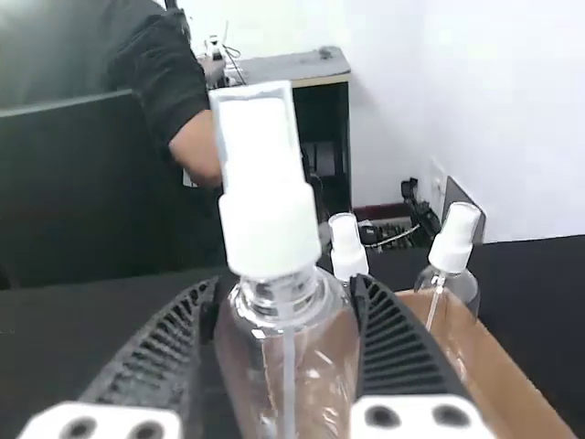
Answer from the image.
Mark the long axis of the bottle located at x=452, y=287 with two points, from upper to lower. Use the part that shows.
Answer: x=451, y=202 and x=454, y=379
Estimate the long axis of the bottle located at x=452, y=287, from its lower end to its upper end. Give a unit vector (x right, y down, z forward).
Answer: x=-0.21, y=-0.82, z=-0.53
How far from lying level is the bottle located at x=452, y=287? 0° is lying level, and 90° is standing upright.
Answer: 86°.
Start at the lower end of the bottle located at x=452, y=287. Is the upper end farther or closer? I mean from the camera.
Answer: Closer.
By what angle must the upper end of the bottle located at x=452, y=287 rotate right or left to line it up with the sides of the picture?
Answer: Turn it 1° right.
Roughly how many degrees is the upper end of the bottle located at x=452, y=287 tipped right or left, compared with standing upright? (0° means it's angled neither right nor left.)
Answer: 4° left.
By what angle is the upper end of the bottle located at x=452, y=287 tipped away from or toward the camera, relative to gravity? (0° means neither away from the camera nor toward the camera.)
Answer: 2° toward.
